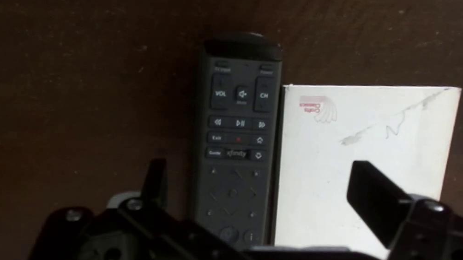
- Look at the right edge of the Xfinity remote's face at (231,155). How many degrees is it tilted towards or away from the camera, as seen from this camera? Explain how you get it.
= Normal (right, down, forward): x=0.10, y=0.21, z=-0.97
Result: away from the camera by 6°
